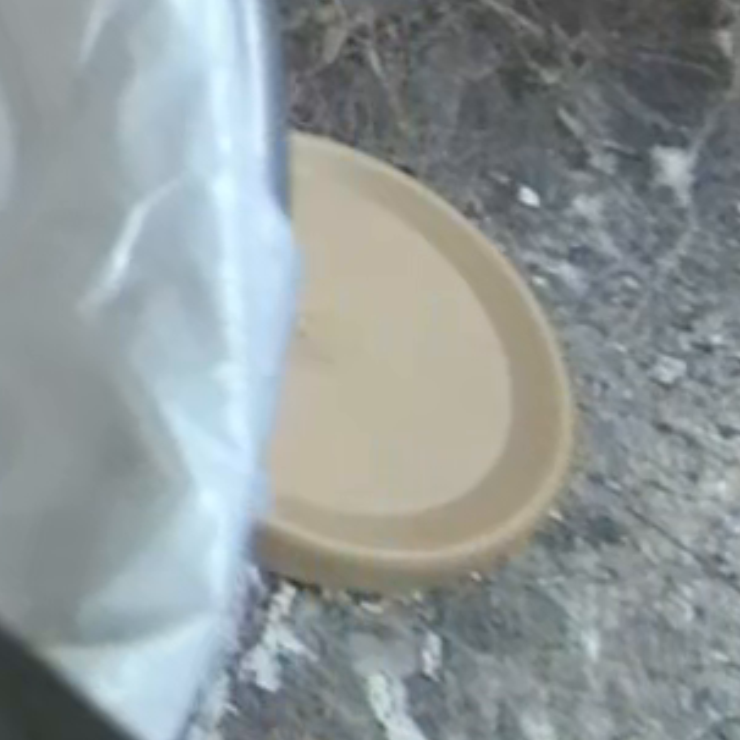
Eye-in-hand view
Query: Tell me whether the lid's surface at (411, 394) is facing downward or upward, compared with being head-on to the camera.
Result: upward
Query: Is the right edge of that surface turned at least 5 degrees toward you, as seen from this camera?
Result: no
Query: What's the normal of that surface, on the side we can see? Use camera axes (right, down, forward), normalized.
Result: [0.33, -0.24, -0.91]
